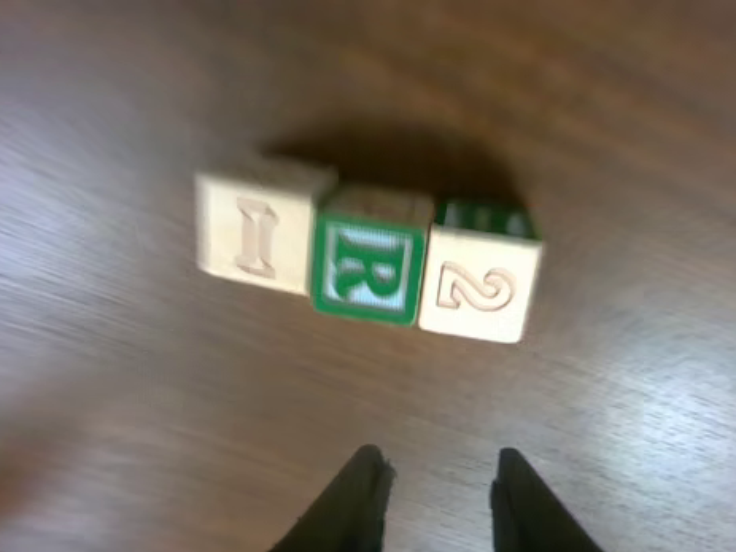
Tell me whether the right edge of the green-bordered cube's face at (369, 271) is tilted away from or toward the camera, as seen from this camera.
Toward the camera
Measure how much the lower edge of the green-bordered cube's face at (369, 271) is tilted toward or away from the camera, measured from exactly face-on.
24 degrees away from the camera
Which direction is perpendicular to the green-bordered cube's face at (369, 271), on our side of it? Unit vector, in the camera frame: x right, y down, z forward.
x=-0.21, y=0.41, z=-0.89
